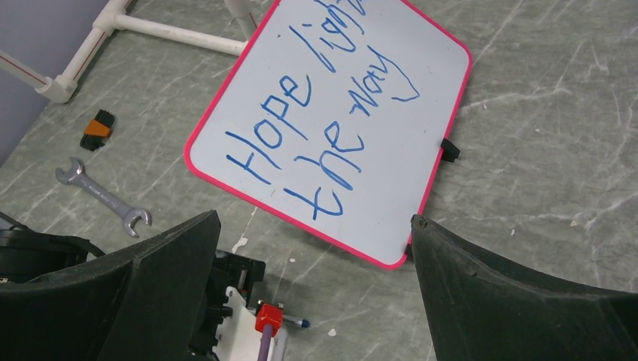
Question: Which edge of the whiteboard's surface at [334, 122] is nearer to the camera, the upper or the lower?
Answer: lower

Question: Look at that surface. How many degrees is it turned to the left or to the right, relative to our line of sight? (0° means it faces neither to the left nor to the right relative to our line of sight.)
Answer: right by 23°

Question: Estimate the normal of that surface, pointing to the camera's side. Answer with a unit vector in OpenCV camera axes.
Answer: (0.33, -0.15, -0.93)

